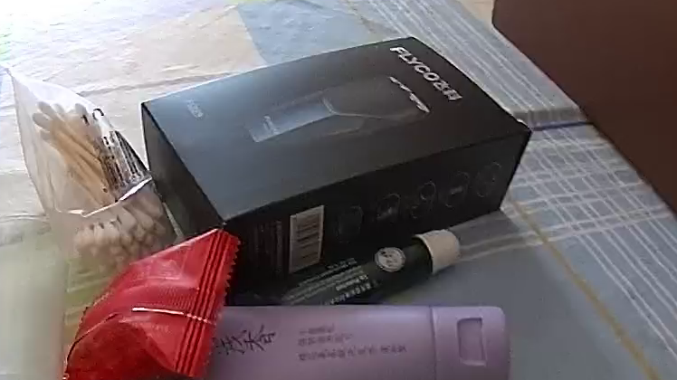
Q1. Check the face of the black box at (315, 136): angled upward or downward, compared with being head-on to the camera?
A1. Up.

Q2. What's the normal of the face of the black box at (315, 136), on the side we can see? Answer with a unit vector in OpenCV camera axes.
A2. x=0.08, y=-0.73, z=-0.68

